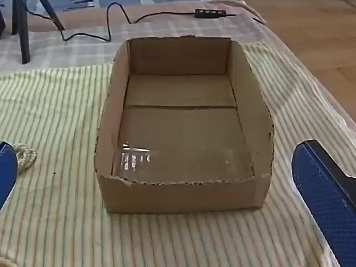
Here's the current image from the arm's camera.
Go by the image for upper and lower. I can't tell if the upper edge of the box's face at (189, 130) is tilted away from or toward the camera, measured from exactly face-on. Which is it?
away

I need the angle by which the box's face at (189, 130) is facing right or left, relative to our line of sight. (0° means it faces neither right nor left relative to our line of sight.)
3 degrees right

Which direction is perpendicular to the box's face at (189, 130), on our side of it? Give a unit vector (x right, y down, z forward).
[0.01, -0.71, -0.70]

